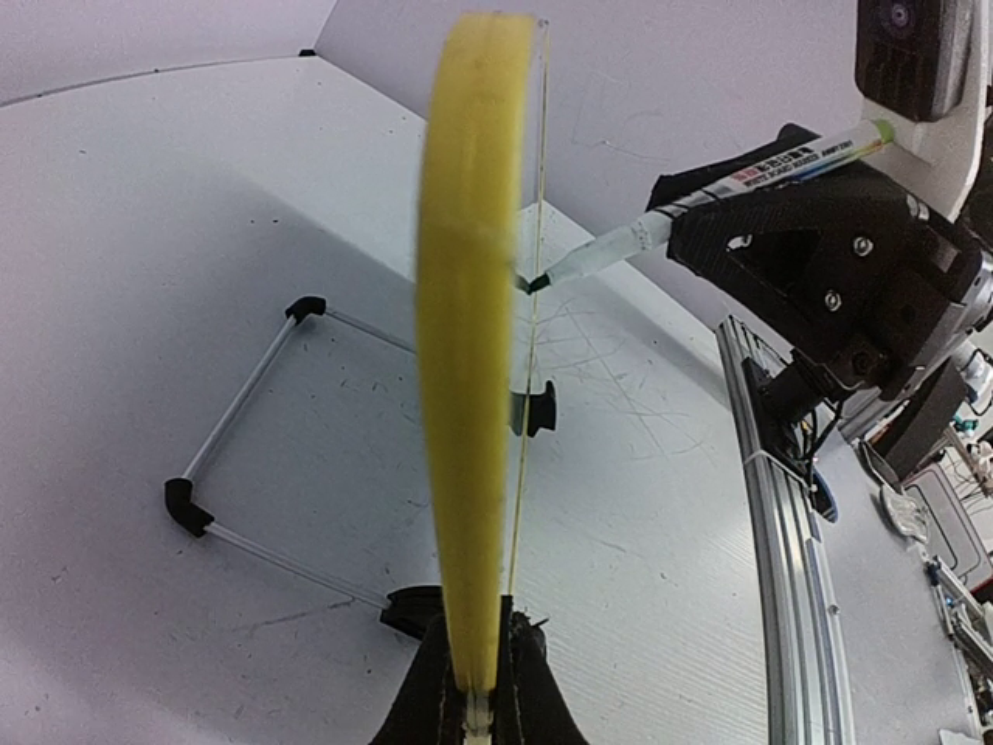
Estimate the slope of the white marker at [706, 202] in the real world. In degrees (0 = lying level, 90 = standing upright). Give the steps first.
Ends: right [889, 123]; left [525, 286]
Axis, left to right (right, down, forward): [0.90, -0.42, -0.12]
Up: [0.52, -0.64, -0.57]
Result: 53 degrees
